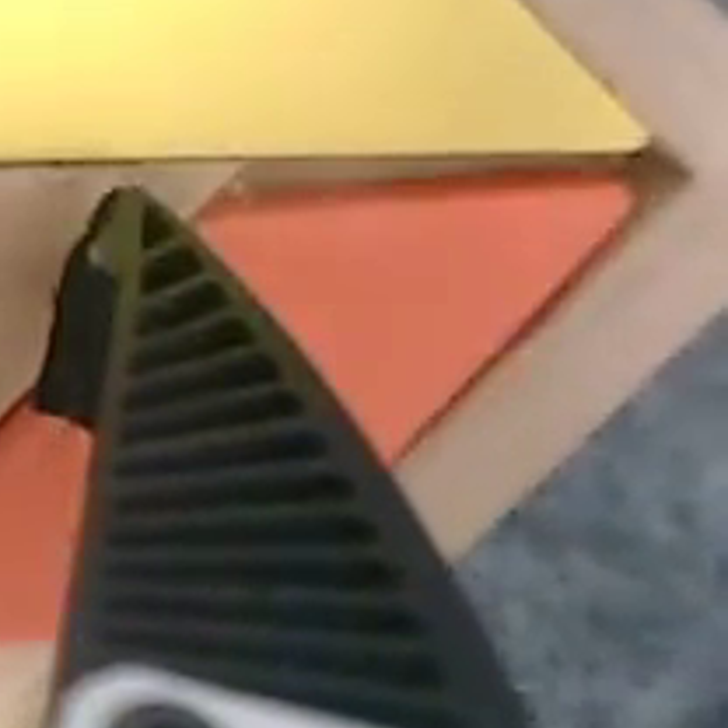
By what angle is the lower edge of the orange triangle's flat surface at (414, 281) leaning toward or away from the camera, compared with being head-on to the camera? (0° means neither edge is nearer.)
away by 20 degrees
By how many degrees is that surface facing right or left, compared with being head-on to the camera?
right by 24 degrees
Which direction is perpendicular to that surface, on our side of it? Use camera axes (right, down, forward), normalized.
[0.36, 0.36, -0.86]
